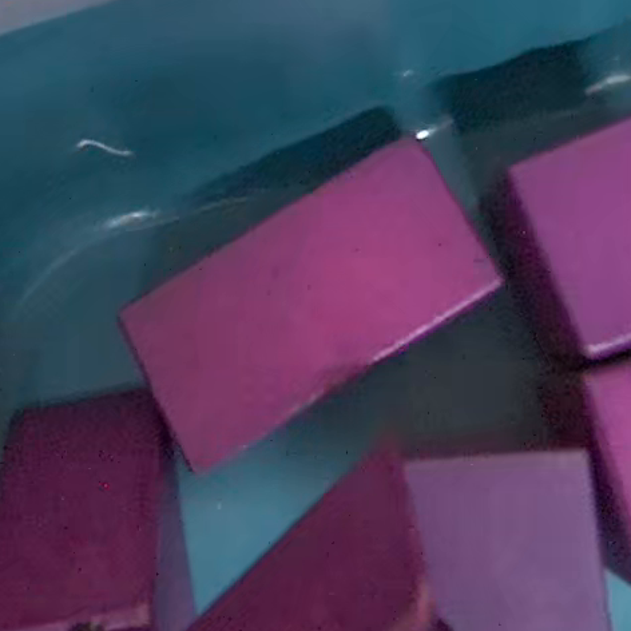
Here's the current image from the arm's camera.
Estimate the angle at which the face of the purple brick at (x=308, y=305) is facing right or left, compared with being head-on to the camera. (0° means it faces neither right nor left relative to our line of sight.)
4° left.
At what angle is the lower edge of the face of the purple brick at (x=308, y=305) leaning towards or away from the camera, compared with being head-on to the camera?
5° towards.
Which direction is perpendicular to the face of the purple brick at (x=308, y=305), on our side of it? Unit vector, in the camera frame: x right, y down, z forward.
[-0.07, -0.08, -0.99]
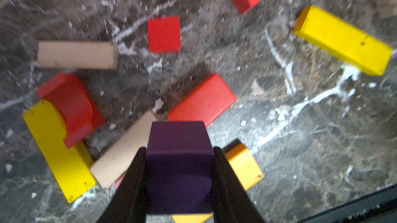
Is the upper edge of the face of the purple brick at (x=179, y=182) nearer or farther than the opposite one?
Nearer.
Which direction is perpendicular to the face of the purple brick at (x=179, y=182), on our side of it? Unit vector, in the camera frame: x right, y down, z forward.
[0.11, 0.40, -0.91]
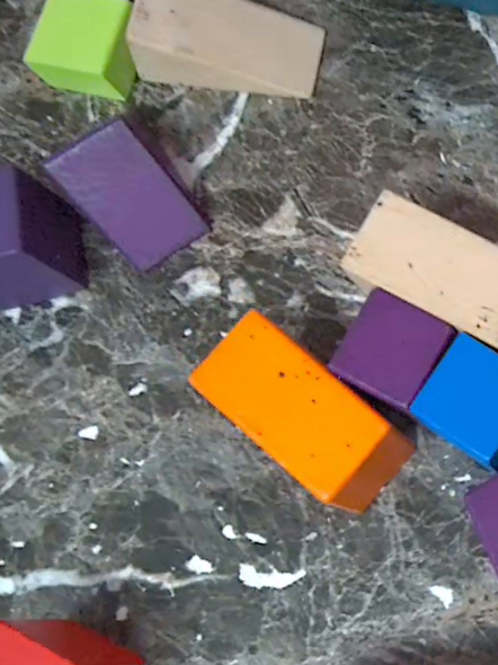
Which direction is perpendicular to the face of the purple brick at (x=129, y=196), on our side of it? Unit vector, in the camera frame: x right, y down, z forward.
[-0.06, 0.23, -0.97]
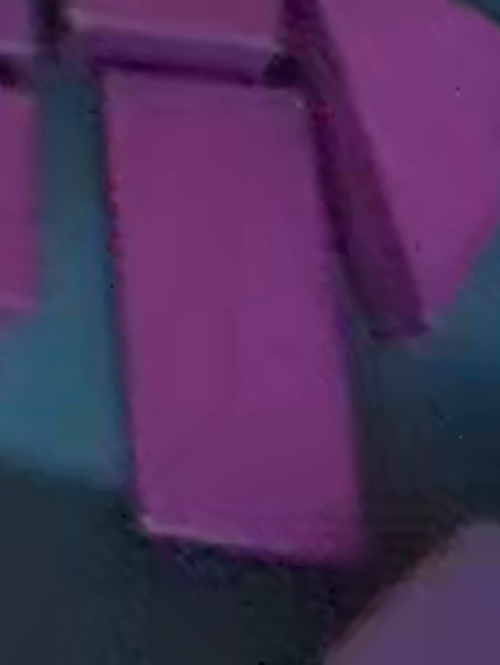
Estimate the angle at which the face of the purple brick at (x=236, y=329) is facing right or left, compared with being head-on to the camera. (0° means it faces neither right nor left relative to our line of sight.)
8° right.
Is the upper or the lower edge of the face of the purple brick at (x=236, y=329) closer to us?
Lower.
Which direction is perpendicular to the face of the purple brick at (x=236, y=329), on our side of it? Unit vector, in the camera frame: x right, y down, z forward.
[0.14, -0.14, -0.98]
